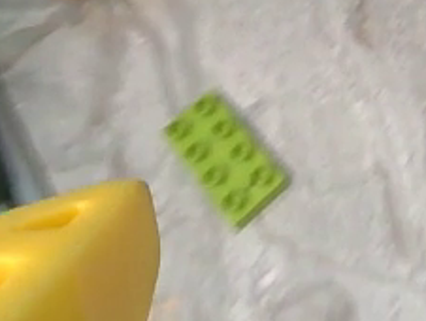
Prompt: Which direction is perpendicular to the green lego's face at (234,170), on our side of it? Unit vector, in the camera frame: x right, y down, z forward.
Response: (-0.32, -0.32, -0.89)

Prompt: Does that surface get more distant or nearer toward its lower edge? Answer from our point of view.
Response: nearer

